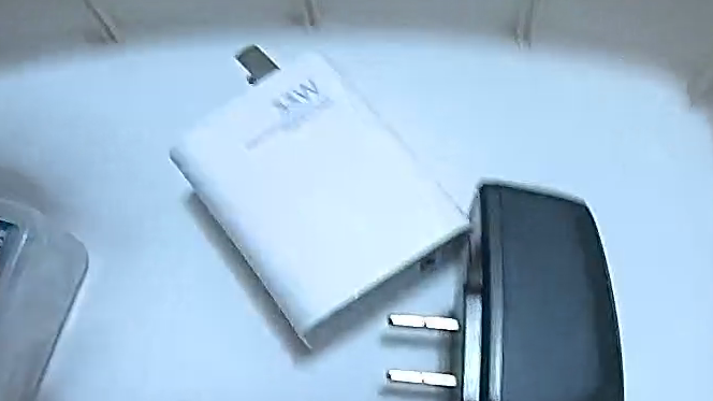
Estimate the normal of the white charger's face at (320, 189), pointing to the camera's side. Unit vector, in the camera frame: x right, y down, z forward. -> (-0.08, -0.36, -0.93)
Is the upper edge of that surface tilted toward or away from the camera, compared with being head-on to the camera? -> Away
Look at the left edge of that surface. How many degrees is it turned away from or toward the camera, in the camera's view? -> Away by 8°
